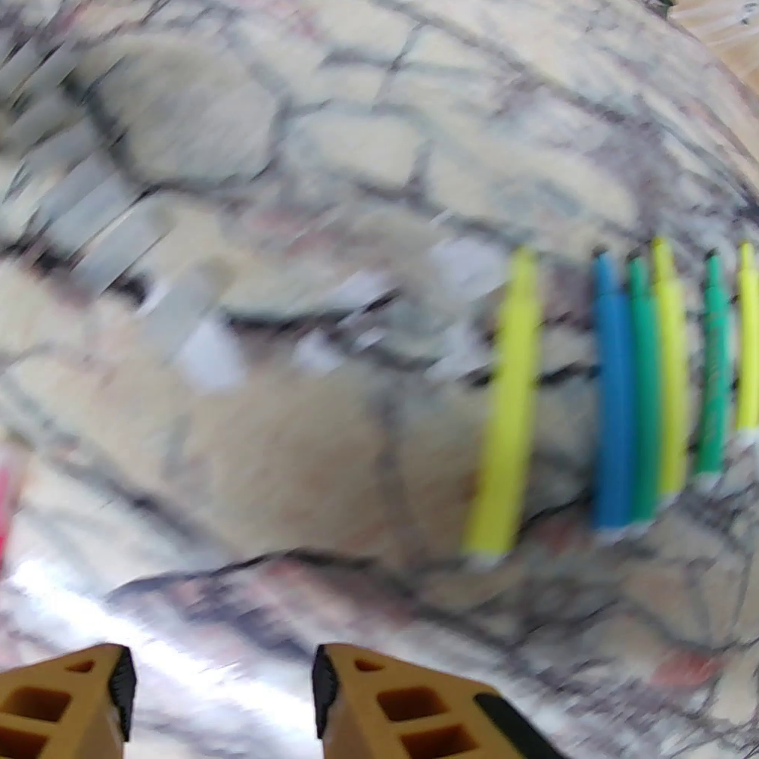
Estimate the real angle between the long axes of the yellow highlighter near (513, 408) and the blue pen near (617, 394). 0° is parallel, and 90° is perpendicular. 8 degrees
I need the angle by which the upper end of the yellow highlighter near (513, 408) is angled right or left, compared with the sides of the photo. right by 6 degrees
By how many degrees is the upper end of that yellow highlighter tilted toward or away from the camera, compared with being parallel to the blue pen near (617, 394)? away by 5 degrees
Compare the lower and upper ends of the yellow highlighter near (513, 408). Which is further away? upper
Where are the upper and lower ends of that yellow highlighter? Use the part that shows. (519, 248) and (486, 566)
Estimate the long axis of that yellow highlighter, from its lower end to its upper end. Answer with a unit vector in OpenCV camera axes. x=0.16, y=-0.96, z=0.24
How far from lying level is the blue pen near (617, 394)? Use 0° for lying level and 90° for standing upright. 0 degrees
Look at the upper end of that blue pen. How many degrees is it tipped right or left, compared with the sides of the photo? left by 2 degrees
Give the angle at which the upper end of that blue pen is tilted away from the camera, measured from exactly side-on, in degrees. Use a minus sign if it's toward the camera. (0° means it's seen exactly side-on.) 10
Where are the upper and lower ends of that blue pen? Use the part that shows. (602, 248) and (609, 539)
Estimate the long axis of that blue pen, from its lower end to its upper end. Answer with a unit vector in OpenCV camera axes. x=0.04, y=-0.98, z=0.18
